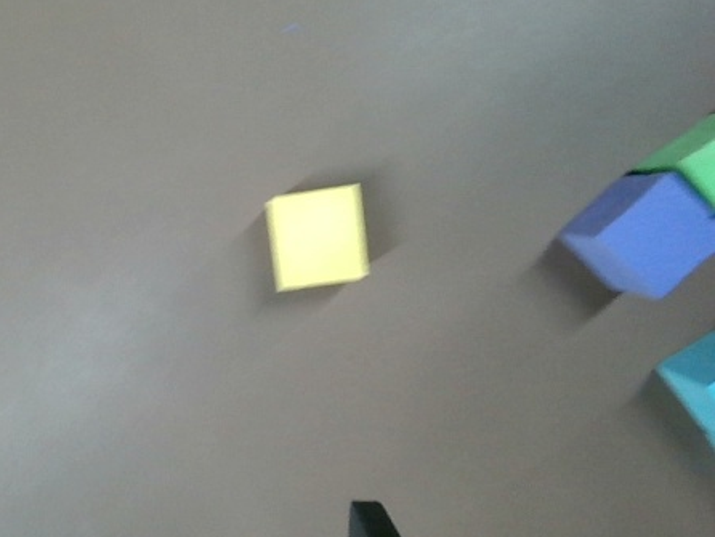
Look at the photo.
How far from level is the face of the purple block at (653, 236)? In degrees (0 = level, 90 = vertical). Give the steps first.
Normal (right, down, forward): (0.06, 0.10, -0.99)
Up: (0.09, 0.08, -0.99)
Result: 2 degrees.
